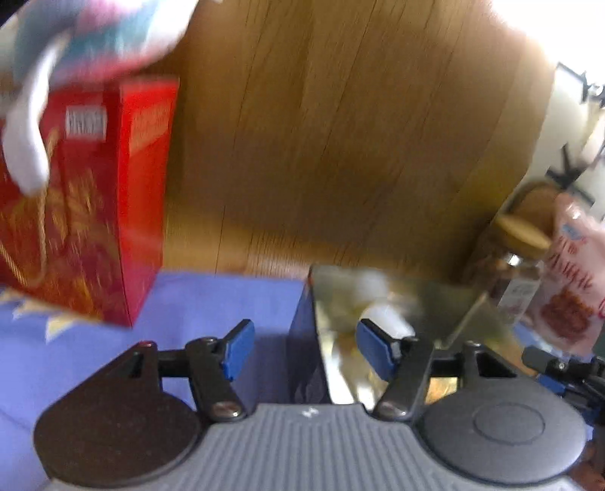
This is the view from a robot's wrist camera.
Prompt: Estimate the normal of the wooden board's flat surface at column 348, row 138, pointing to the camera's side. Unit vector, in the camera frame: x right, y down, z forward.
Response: (0.07, 0.60, -0.80)

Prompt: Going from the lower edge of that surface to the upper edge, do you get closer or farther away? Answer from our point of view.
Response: Closer.

